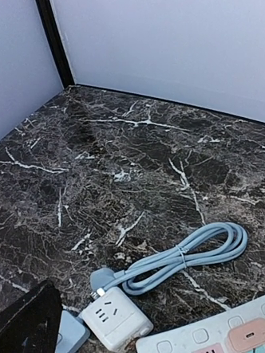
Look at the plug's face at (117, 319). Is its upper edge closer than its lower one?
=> no
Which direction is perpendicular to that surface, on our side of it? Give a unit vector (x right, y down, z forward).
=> (-0.21, -0.68, -0.71)
